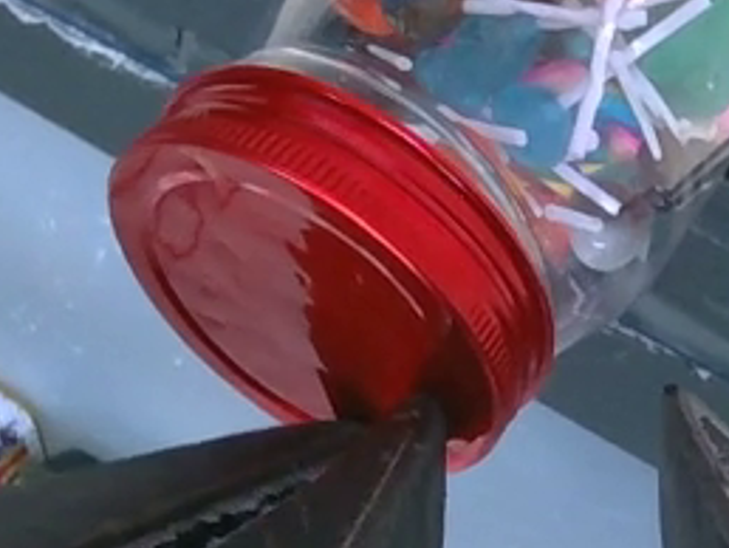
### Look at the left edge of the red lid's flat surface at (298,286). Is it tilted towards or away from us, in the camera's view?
away from us

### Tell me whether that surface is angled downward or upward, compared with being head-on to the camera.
downward

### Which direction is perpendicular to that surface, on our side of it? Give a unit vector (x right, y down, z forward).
(-0.57, 0.62, -0.53)

